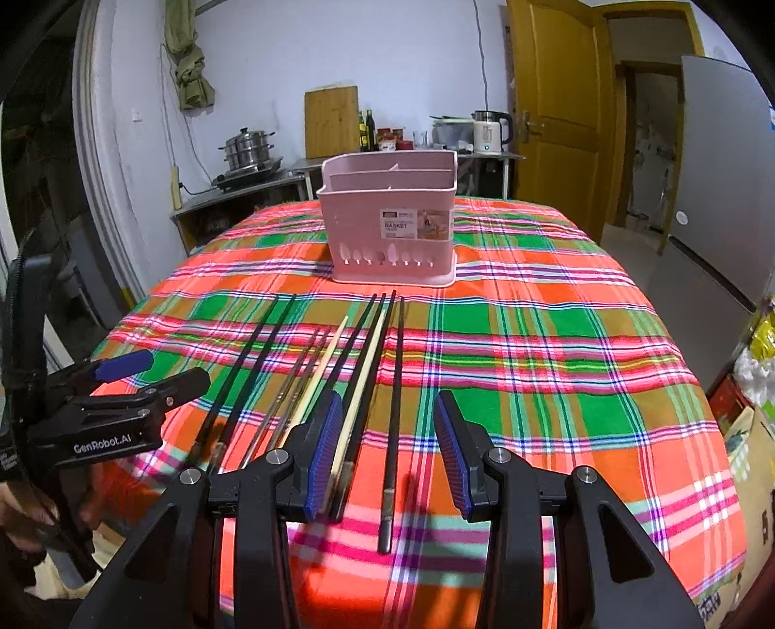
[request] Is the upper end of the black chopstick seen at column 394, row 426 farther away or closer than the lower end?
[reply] farther away
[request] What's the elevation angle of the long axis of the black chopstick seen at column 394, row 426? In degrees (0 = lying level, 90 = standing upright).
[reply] 0°
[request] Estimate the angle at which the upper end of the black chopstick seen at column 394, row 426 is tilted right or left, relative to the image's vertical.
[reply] 4° right
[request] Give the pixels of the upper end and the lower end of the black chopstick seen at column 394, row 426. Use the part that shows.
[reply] column 402, row 296 and column 383, row 554
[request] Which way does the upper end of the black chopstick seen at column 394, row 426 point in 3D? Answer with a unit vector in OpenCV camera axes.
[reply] x=0.07, y=-0.61, z=0.79
